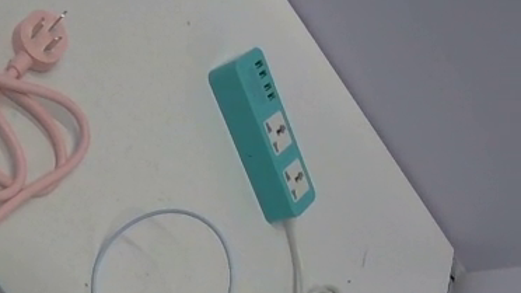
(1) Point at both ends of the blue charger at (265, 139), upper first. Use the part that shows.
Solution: (233, 59) and (295, 216)
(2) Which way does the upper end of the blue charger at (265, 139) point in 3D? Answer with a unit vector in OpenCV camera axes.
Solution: [-0.39, -0.90, -0.18]
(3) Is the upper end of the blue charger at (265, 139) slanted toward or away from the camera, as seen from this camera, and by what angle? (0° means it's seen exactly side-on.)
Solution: Toward by 10 degrees
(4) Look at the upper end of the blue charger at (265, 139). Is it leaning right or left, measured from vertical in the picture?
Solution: Left
